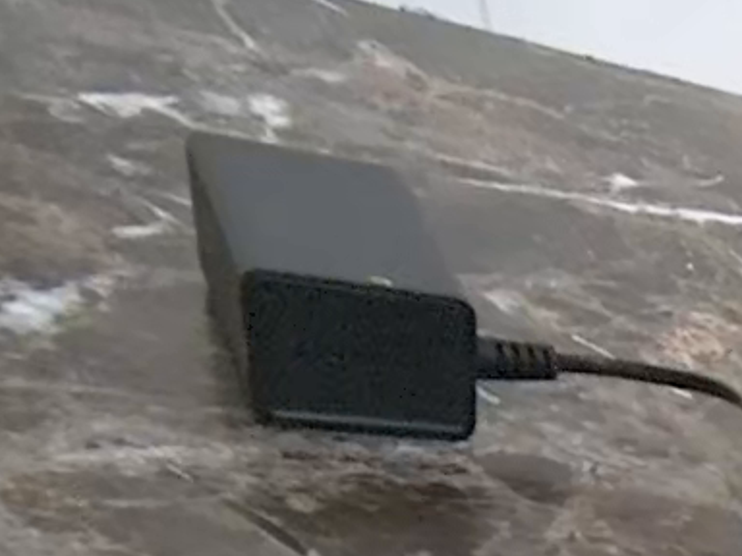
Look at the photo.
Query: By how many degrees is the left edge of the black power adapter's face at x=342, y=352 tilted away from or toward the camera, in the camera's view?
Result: Toward by 6°.
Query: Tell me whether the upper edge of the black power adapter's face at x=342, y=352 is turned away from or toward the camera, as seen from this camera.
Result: Toward.
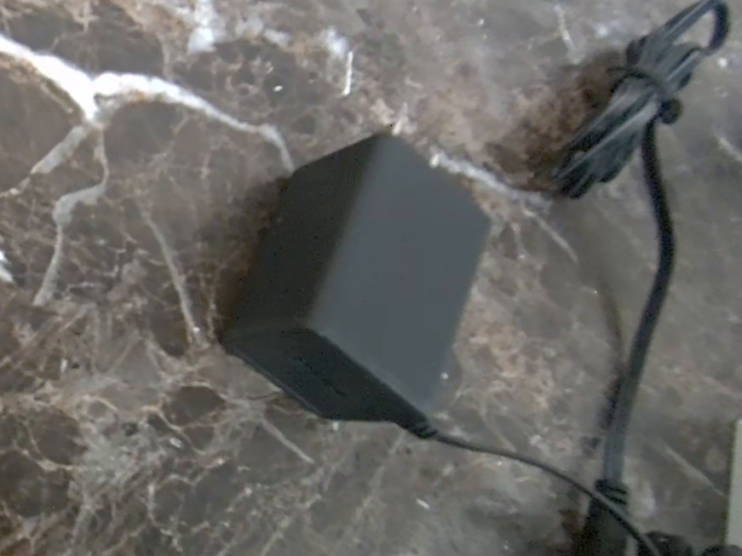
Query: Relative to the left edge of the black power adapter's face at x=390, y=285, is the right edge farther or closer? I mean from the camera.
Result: Farther.
